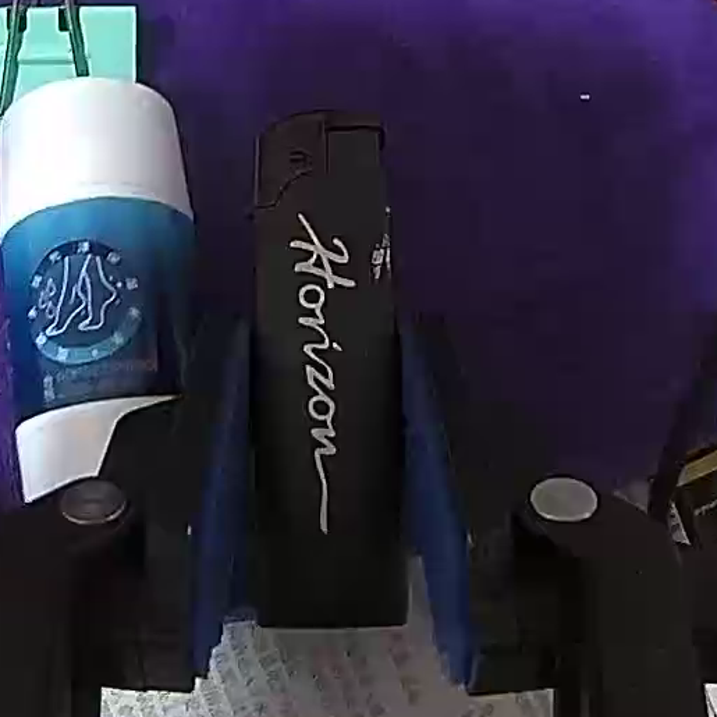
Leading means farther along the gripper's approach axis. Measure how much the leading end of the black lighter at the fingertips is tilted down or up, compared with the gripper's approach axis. 46 deg up
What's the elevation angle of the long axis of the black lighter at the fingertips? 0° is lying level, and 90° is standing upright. 4 deg
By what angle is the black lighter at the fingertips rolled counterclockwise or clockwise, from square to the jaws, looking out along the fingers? 1 deg counterclockwise
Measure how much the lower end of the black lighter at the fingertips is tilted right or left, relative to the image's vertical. 1 deg right
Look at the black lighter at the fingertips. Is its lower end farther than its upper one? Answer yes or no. no
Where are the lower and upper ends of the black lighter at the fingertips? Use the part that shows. <332, 628> and <324, 111>
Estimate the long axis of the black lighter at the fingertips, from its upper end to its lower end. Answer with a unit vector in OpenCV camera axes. x=0.03, y=0.98, z=-0.21
